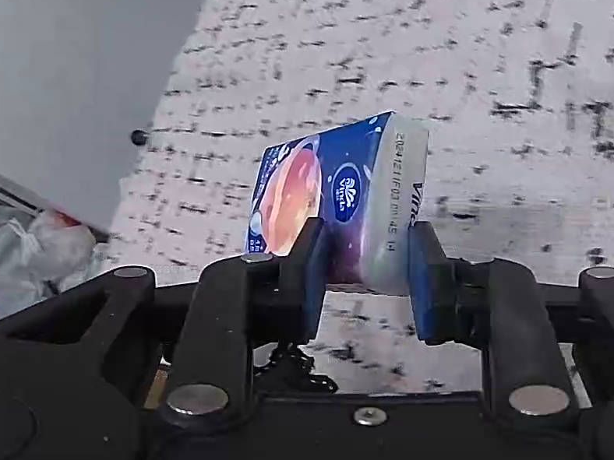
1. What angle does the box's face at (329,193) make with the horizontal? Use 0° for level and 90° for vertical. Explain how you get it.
Normal (right, down, forward): (-0.82, -0.23, -0.53)
Up: (-0.72, -0.35, -0.59)
Result: 10°.
